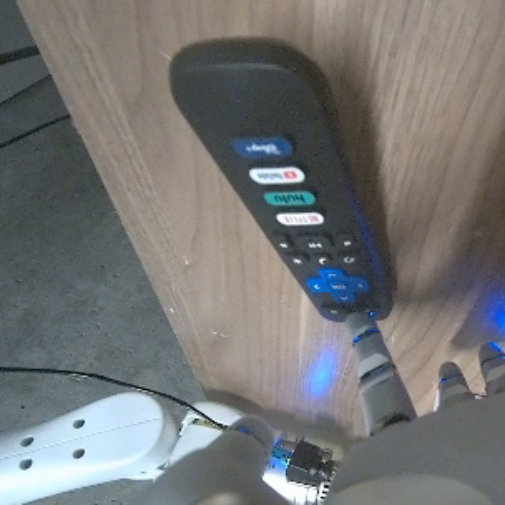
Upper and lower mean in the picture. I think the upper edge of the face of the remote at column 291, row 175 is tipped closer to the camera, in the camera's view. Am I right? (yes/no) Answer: Yes.
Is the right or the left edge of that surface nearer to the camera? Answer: Right.
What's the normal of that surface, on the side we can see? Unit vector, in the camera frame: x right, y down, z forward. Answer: [-0.28, 0.75, -0.60]
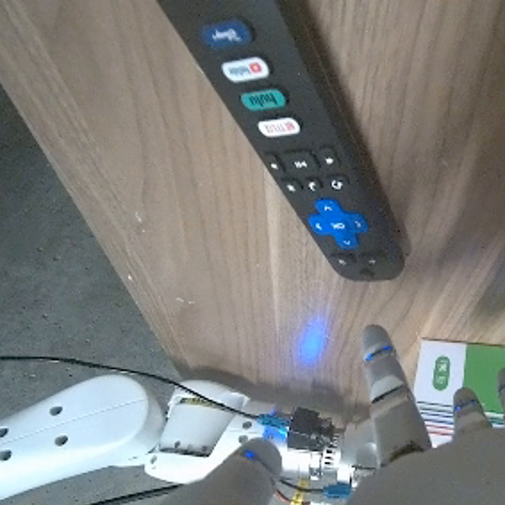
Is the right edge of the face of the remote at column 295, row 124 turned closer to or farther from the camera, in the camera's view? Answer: Closer.
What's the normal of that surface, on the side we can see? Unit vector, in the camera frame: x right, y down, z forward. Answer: [-0.35, 0.76, -0.55]
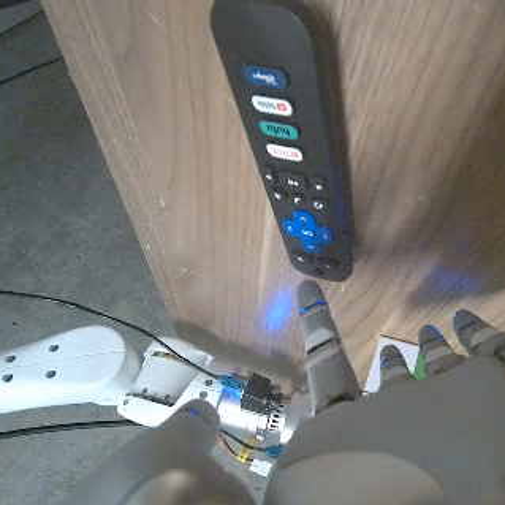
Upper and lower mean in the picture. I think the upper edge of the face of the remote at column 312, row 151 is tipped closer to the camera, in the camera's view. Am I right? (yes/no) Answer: Yes.
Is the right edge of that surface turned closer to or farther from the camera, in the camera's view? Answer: Closer.
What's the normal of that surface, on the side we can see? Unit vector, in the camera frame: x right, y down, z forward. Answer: [-0.42, 0.75, -0.52]
